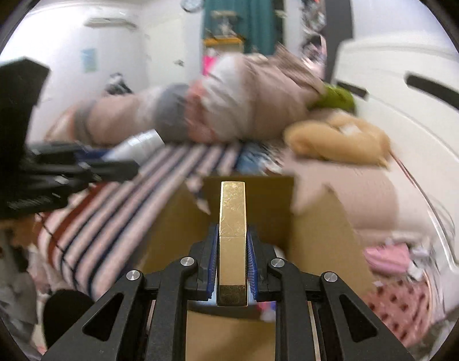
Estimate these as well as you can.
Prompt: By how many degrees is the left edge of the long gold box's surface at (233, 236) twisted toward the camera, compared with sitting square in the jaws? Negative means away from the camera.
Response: -1

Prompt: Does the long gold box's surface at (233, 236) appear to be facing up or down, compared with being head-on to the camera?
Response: Up

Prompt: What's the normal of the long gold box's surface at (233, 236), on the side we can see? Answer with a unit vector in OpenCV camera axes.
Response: (-0.01, -0.55, -0.84)

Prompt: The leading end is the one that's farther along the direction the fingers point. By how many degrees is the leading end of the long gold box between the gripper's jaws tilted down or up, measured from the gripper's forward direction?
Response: Up by 43°

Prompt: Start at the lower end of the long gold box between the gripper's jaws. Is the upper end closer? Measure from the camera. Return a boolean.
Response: False

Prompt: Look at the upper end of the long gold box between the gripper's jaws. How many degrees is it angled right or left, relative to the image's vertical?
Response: Right by 1°

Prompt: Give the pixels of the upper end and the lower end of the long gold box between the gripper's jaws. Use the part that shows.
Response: (233, 181) and (232, 306)

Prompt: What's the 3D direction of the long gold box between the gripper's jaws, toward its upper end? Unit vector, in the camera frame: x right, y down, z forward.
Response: (0.02, -0.83, 0.55)

